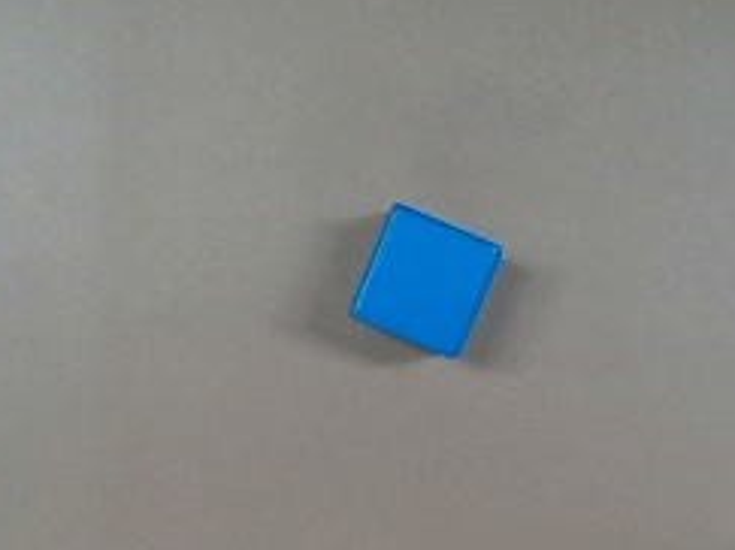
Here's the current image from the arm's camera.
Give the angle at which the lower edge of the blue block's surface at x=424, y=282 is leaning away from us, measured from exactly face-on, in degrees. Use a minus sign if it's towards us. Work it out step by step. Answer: Normal (right, down, forward): (0.04, -0.02, -1.00)
Result: -1
